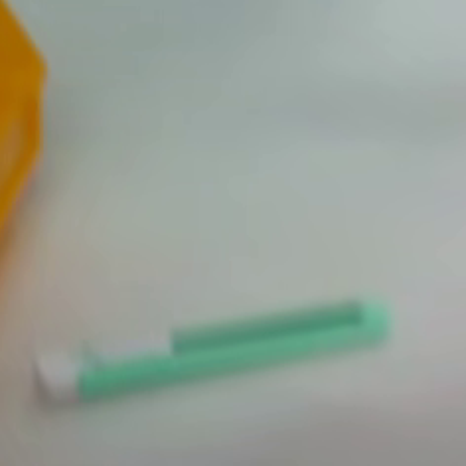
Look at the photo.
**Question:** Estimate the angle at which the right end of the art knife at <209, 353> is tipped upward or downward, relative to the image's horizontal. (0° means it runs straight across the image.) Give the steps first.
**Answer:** Ends: right <389, 315>; left <38, 389>
Result: Up by 12°.

